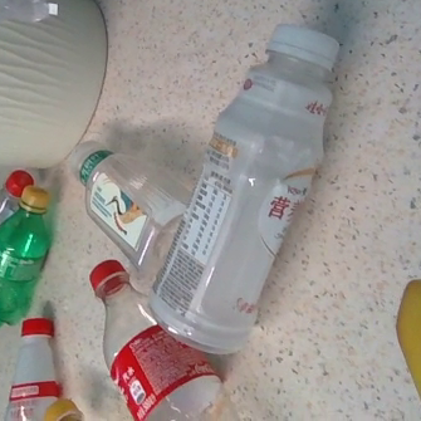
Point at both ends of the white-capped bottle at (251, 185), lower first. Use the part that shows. (190, 344) and (310, 30)
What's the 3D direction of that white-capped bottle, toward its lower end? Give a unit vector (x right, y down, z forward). (-0.35, 0.91, 0.20)
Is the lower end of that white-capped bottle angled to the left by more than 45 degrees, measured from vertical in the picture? No.
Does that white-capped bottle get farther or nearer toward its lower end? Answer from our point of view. Farther.
